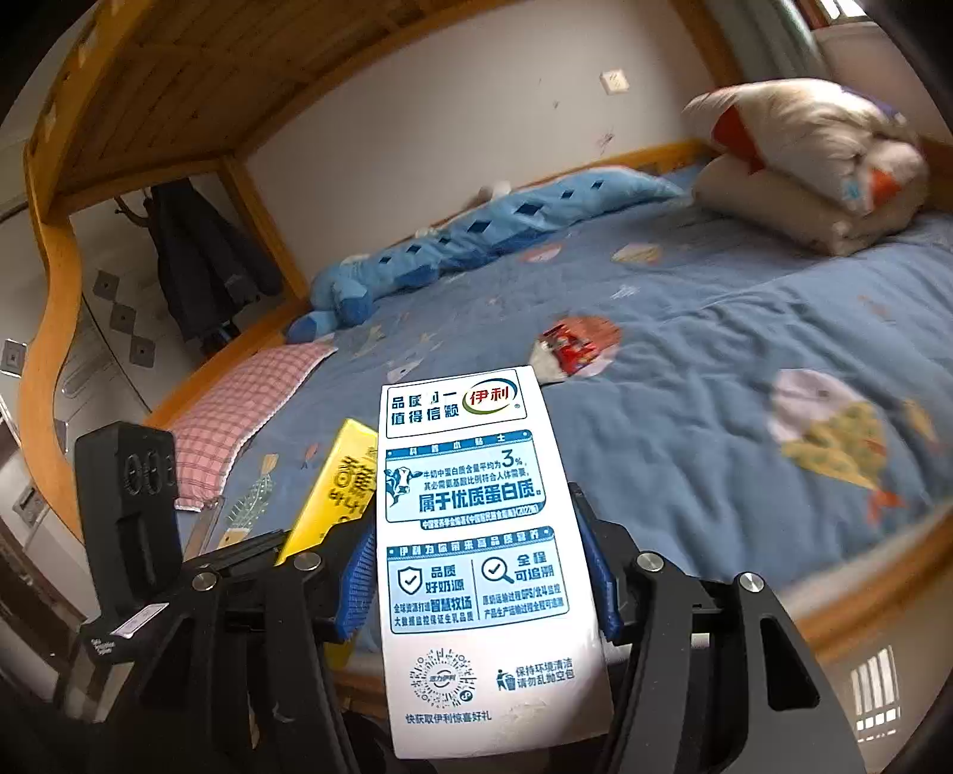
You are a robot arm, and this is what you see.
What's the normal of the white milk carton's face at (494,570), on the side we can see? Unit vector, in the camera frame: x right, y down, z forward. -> [-0.05, -0.65, -0.76]
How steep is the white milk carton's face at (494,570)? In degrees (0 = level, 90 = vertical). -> 28°
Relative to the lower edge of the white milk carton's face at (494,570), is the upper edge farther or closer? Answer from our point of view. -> farther
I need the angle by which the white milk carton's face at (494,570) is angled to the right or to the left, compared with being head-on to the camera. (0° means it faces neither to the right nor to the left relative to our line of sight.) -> 0°
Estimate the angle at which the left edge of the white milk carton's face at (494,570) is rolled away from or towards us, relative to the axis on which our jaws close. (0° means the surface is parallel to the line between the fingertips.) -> away from us by 3°
